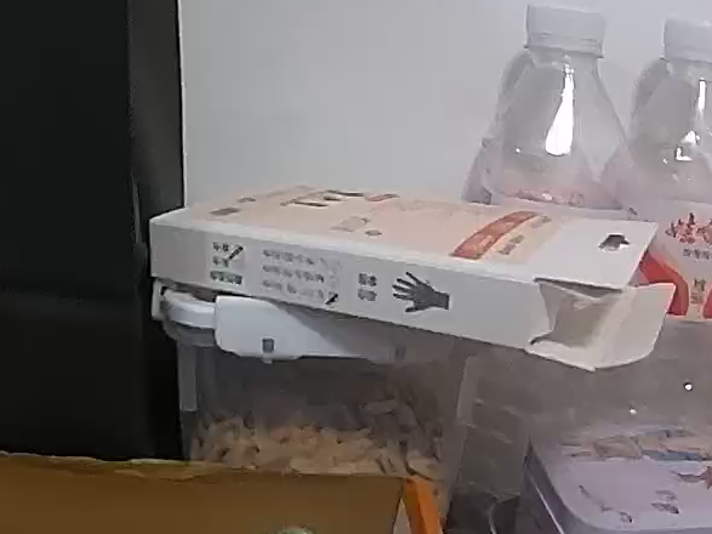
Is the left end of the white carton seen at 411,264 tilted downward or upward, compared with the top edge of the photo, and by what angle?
9° upward
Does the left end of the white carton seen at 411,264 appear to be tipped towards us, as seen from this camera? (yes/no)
no
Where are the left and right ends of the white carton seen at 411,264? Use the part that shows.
150,227 and 669,307
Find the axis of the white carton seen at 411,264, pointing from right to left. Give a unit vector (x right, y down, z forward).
[-0.94, -0.14, 0.31]
